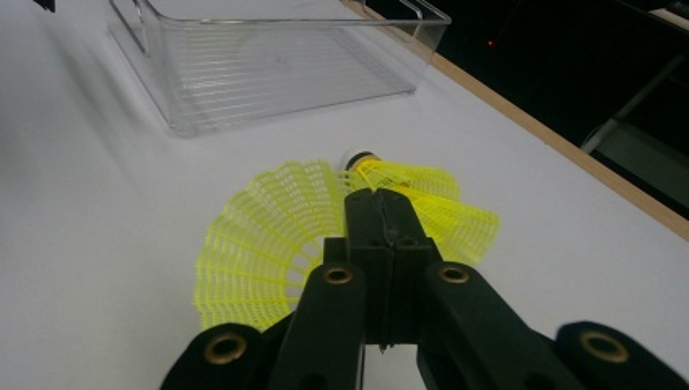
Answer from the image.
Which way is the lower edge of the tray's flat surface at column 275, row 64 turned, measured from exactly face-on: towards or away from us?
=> away
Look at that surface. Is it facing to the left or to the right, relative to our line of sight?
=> right
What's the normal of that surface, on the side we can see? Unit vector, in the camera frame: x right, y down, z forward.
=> x=0.53, y=0.77, z=-0.34
